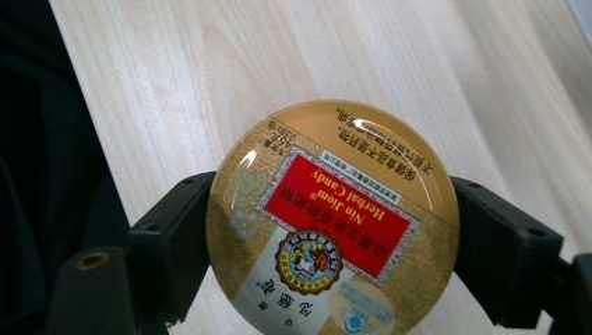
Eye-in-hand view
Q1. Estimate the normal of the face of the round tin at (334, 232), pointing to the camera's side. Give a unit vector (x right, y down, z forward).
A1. (-0.05, -0.04, -1.00)

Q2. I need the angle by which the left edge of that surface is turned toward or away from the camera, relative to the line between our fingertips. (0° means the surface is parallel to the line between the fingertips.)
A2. Away from the camera by 3 degrees.

